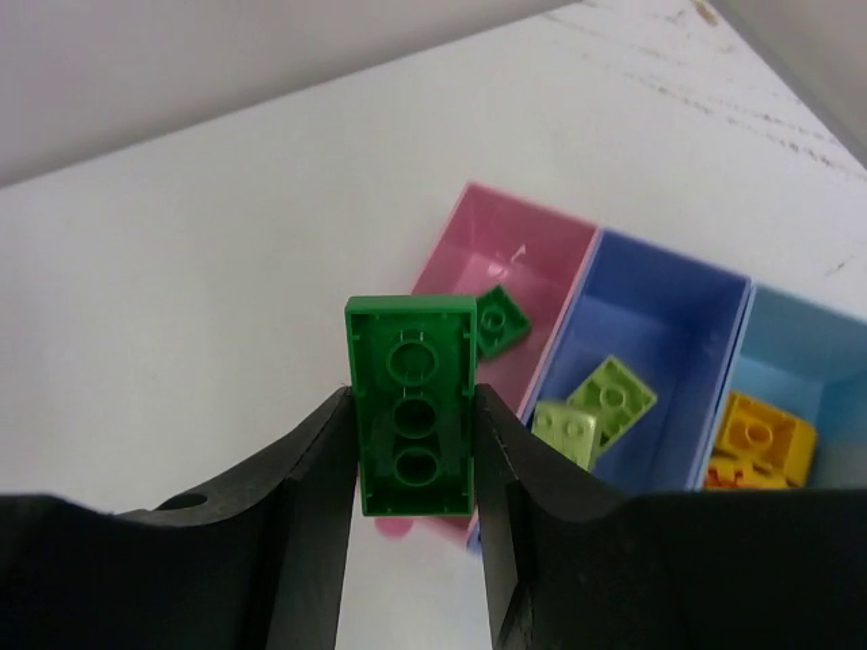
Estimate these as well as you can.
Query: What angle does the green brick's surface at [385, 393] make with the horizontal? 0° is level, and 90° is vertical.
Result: 45 deg
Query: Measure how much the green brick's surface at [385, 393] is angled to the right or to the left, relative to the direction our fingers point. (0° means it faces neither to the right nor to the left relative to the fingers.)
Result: 3 deg right
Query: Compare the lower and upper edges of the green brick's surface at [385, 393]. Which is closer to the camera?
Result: upper
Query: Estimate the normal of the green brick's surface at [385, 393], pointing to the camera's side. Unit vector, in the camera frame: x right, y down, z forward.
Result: [0.04, 0.35, -0.94]
